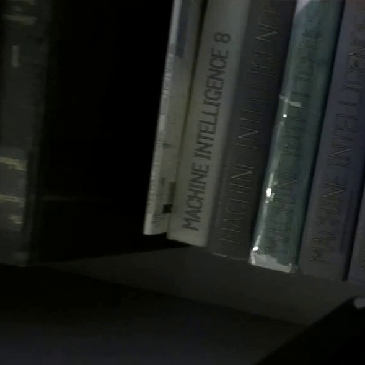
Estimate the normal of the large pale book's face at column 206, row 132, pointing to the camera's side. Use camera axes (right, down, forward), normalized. x=-0.48, y=-0.03, z=-0.88
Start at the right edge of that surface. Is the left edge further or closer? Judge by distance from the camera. Further
